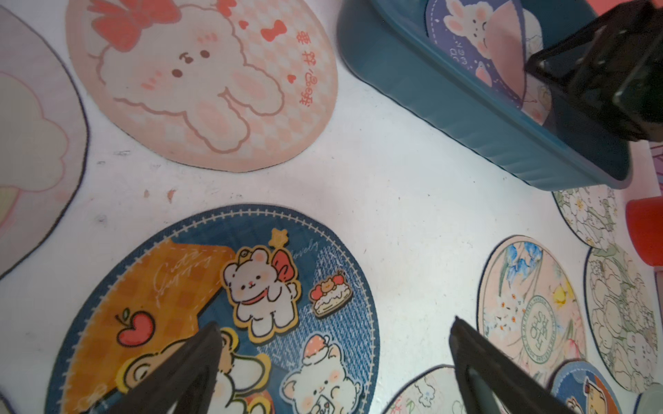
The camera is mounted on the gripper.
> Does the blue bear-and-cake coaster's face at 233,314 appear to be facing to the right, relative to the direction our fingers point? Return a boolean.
true
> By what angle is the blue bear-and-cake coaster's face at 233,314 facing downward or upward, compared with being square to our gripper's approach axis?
40 degrees upward
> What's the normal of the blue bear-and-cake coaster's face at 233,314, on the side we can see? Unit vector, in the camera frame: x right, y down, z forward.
x=0.38, y=-0.19, z=-0.91
